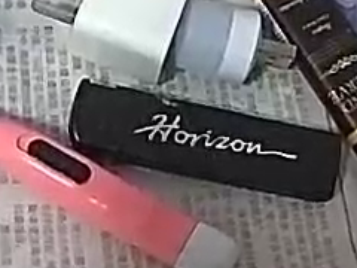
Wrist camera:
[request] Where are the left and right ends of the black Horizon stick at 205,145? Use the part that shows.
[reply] 68,114 and 342,172
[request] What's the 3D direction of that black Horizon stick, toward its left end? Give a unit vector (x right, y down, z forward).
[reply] (-0.97, -0.22, -0.05)
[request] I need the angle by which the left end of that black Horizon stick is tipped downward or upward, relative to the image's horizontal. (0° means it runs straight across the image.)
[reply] 12° up
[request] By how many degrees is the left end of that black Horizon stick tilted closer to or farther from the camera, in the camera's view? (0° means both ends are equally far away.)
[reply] 5° closer
